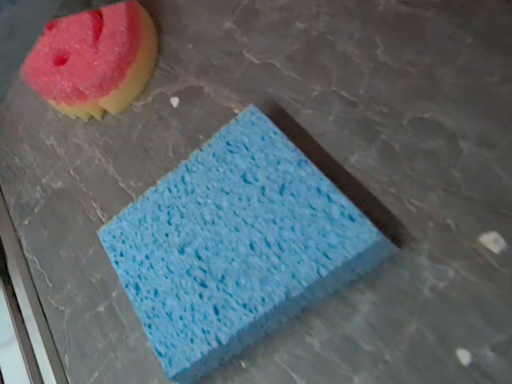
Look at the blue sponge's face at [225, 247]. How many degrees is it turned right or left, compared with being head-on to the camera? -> 29 degrees left.
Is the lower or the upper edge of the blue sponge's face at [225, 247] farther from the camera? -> Upper.
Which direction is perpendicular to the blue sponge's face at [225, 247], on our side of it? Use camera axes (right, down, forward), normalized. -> (-0.43, -0.31, -0.85)
